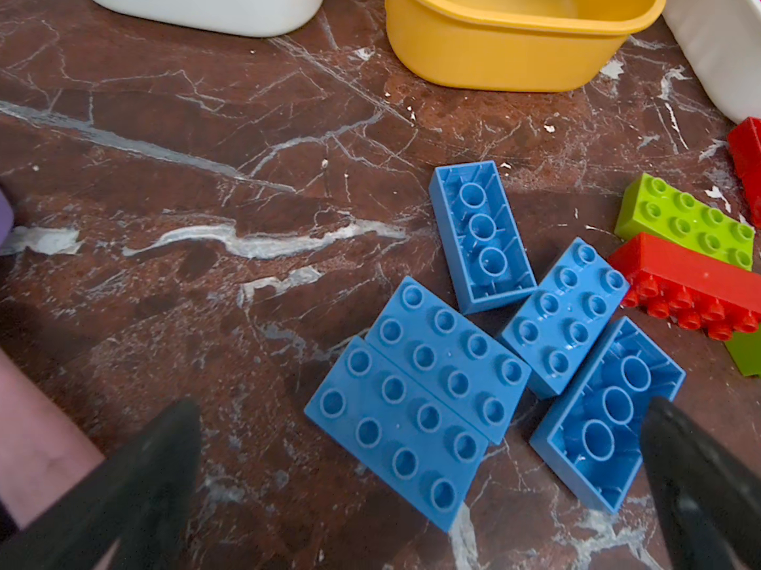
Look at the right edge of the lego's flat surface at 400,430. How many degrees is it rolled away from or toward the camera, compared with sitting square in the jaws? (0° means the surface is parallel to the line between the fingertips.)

Away by 9°

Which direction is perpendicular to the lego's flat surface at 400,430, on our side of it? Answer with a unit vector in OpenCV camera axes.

[0.09, -0.35, -0.93]

